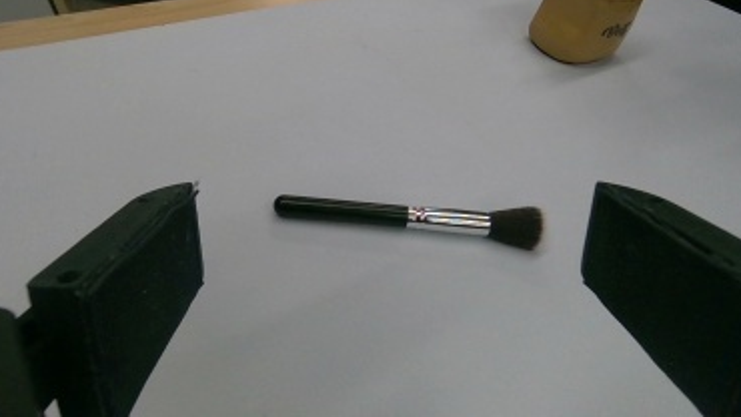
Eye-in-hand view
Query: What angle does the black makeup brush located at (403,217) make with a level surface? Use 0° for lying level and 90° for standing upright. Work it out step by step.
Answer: Ends: right (541,230); left (275,204)
Axis, left to right (right, down, forward): (1.00, 0.09, 0.03)
Up: (0.12, -0.64, -0.76)
Result: 2 degrees.
